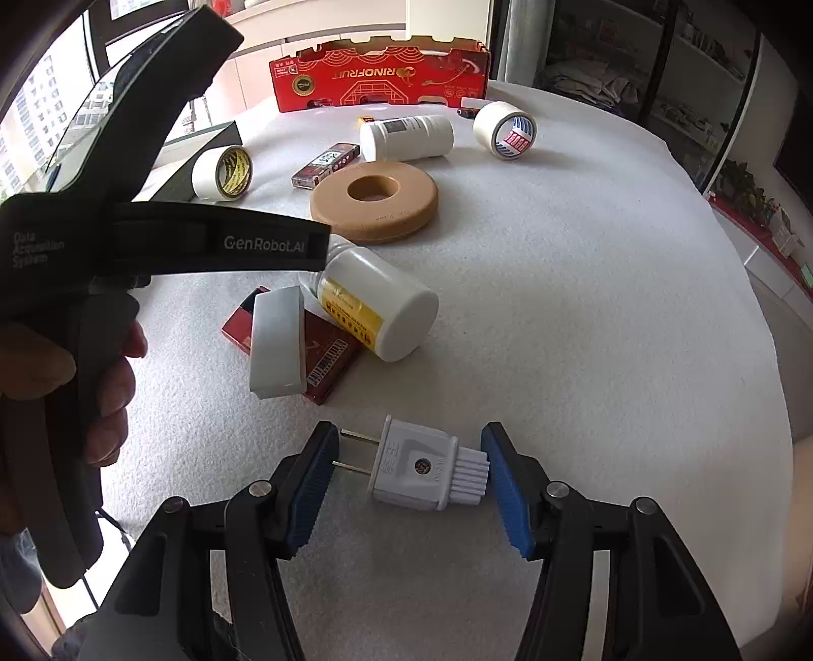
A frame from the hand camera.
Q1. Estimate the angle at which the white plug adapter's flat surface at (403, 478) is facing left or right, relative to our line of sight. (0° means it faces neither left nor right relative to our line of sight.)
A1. 3° right

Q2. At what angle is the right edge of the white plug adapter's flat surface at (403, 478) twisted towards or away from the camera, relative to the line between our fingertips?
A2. 4° away from the camera

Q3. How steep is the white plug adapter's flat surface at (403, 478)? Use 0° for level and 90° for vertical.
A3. 4°

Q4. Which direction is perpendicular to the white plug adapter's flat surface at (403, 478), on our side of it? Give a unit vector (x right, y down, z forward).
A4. x=0.07, y=-0.51, z=-0.86

